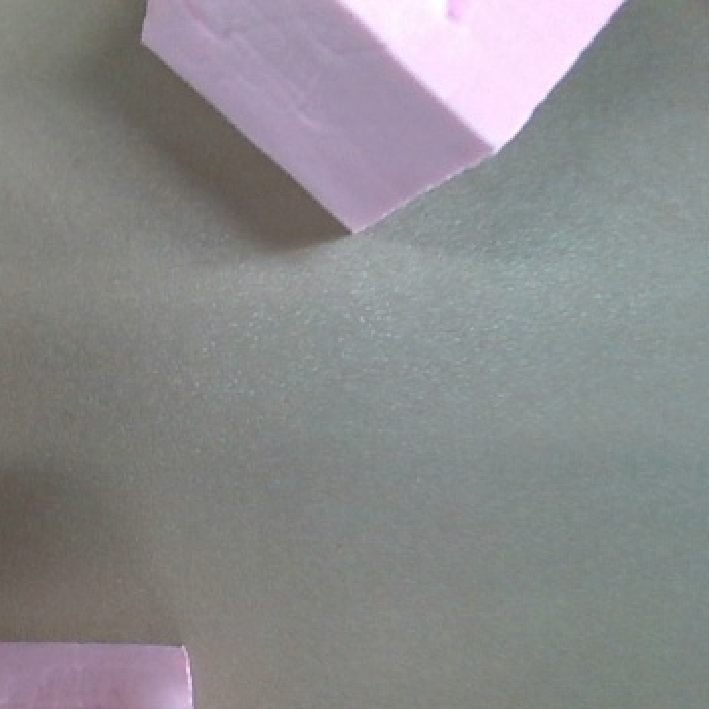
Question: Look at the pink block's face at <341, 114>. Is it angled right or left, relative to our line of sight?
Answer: left

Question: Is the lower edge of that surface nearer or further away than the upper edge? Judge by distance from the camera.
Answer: further away

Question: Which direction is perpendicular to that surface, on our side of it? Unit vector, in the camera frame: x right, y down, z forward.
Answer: [-0.62, 0.75, -0.25]

